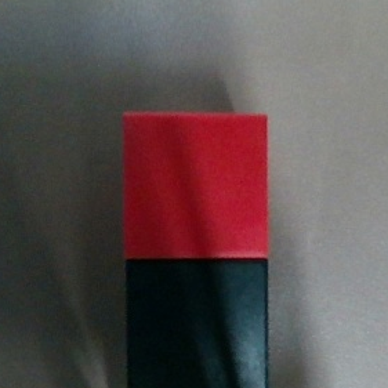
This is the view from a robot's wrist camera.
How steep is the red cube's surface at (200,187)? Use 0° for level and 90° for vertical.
1 degree
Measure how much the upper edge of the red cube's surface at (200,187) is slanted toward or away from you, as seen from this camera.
away from me by 7 degrees
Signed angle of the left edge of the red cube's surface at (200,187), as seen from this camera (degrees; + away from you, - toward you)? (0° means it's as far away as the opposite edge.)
-2
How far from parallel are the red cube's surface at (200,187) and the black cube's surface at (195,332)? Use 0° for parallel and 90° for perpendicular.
1 degree
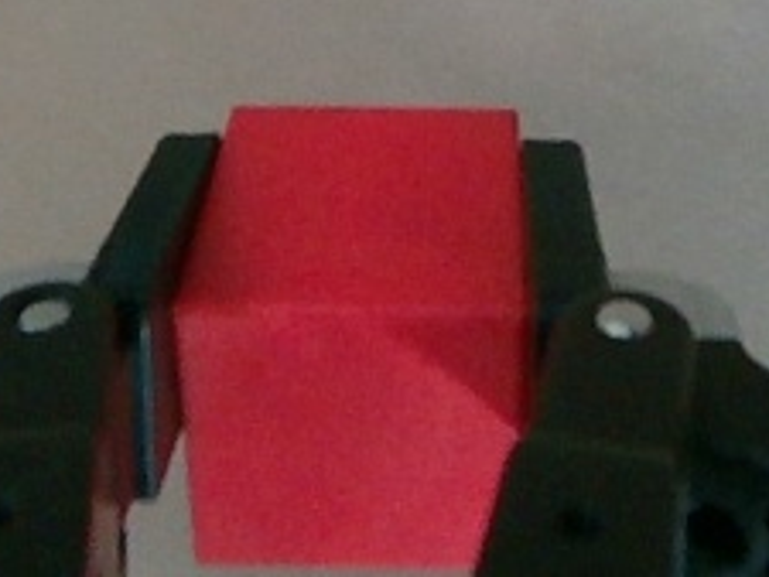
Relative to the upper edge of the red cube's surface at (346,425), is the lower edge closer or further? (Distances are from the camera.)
further
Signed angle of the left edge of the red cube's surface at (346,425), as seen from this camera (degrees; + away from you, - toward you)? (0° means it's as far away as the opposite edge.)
5
